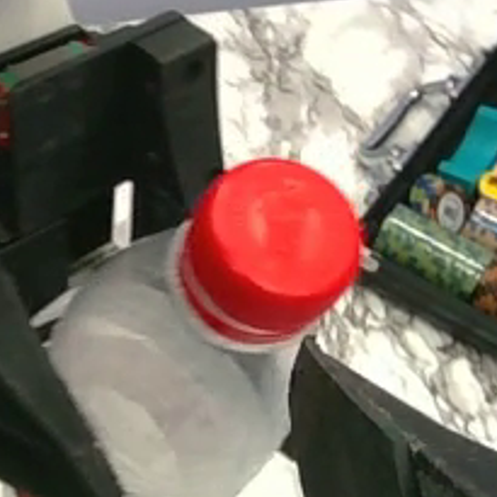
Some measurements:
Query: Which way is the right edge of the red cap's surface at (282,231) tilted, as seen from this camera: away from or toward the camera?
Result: away
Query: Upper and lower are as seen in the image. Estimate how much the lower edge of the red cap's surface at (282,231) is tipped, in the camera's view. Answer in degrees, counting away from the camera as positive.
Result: -23
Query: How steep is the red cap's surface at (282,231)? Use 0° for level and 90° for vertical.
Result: 19 degrees
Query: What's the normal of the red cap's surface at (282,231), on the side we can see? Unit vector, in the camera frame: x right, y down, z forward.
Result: [0.31, -0.35, -0.88]
